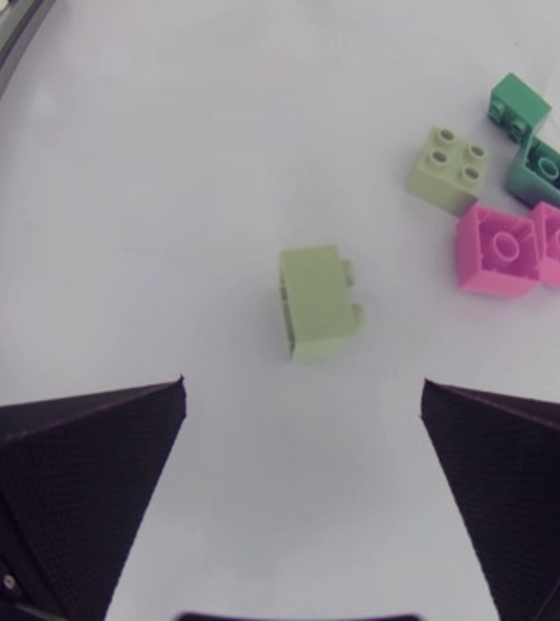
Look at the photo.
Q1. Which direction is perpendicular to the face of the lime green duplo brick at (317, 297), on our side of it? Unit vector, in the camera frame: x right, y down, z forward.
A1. (0.00, -0.30, -0.95)

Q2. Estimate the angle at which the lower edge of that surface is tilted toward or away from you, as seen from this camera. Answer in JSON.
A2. {"direction": "toward", "degrees": 19}

